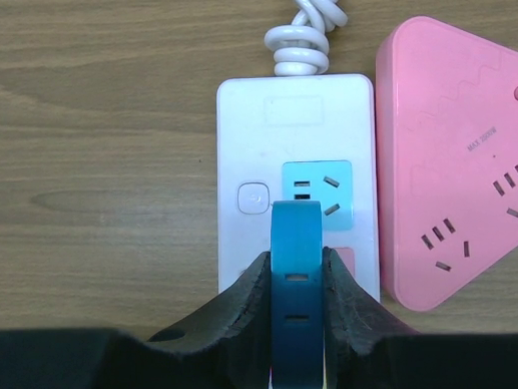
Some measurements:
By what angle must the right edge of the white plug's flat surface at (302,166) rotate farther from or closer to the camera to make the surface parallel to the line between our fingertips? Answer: turn it farther from the camera by 2°
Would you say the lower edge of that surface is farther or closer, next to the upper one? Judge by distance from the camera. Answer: closer
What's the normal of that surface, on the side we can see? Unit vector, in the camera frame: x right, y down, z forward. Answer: [-0.18, -0.10, -0.98]
